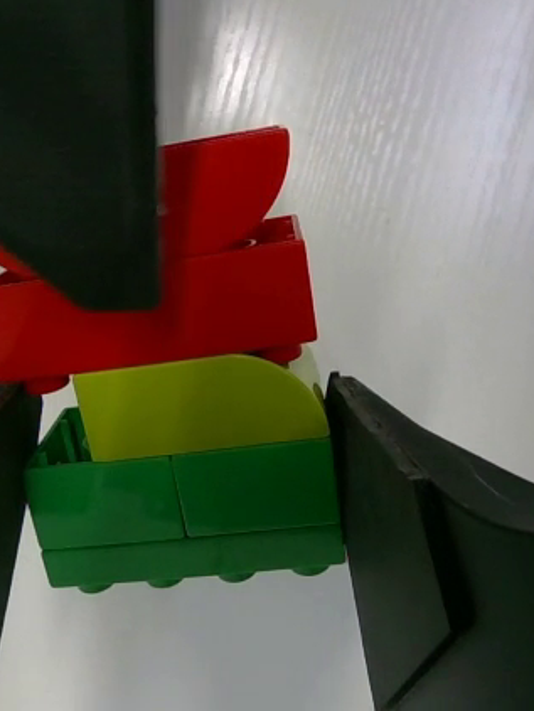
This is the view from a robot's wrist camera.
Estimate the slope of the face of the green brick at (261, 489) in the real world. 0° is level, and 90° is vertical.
8 degrees.
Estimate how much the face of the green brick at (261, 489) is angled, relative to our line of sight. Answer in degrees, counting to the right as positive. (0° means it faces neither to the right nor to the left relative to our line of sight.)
2
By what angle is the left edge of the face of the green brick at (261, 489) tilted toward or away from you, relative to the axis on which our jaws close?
2 degrees away from me.
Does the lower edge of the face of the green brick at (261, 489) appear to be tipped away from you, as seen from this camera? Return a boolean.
True
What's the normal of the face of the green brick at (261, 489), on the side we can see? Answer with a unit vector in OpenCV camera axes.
[0.04, 0.34, -0.94]
